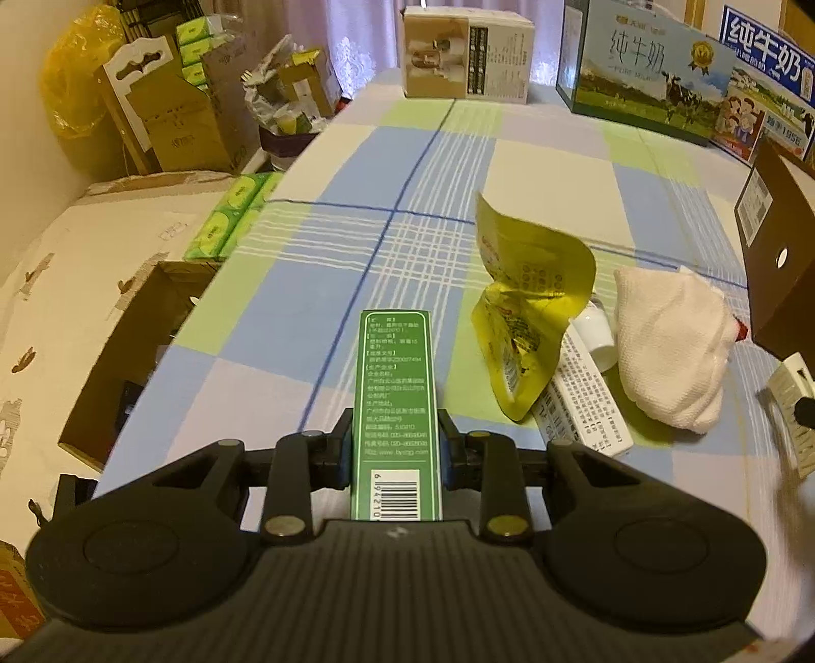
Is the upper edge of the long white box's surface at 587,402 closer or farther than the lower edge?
farther

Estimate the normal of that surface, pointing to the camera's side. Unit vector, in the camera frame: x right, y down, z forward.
(-0.05, -0.59, -0.80)

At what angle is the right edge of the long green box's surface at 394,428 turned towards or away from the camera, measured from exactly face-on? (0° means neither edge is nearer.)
1° towards

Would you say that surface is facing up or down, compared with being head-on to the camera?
up

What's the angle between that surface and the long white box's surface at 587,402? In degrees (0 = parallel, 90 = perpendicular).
6°

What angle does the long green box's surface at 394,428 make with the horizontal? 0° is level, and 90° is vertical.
6°

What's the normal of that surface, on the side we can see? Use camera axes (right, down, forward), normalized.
(0.01, -0.66, -0.75)

